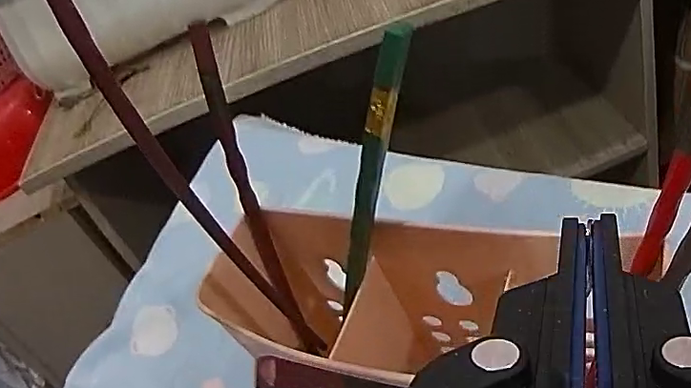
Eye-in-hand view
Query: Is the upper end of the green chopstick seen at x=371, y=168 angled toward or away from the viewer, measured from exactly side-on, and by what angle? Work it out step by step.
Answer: Ends: upper x=400, y=22; lower x=350, y=315
Axis, lower to upper (right, down, forward): [0.12, -0.77, -0.63]
Result: Toward by 39 degrees
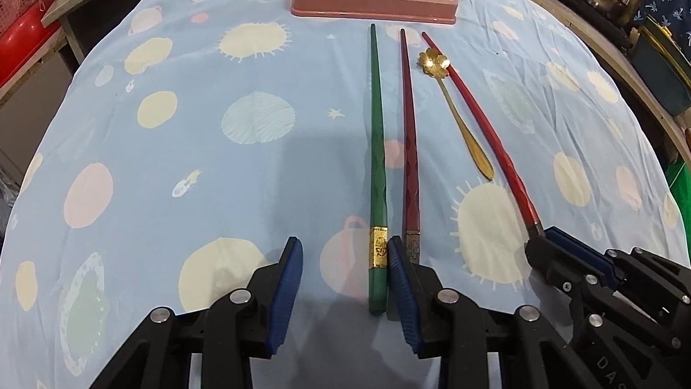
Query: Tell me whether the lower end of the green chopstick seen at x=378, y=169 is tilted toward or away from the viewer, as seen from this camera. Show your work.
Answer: Ends: lower x=377, y=314; upper x=372, y=24
Axis, upper to lower (right, down, forward): [-0.05, 0.87, -0.50]
Result: Toward
